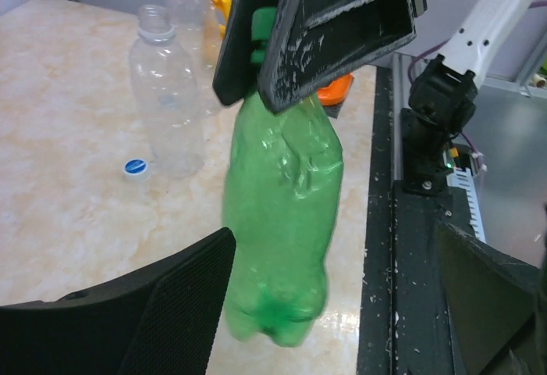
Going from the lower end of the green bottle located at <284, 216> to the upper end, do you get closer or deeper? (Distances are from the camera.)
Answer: closer
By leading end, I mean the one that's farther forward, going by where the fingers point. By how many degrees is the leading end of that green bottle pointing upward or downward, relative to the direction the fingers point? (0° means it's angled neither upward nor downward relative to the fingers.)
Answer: 51° up
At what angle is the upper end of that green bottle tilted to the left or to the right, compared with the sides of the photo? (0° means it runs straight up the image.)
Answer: 3° right
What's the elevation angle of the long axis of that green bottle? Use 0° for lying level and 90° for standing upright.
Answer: 50°
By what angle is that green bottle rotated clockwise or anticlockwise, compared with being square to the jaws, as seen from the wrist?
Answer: 6° clockwise
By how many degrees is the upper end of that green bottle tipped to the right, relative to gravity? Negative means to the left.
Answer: -2
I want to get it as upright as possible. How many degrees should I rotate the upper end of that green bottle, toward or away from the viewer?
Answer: turn it 40° toward the viewer
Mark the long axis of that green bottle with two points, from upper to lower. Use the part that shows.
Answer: <290, 93> and <277, 346>
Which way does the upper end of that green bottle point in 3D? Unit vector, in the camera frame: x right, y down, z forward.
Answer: (0.05, -0.98, -0.20)
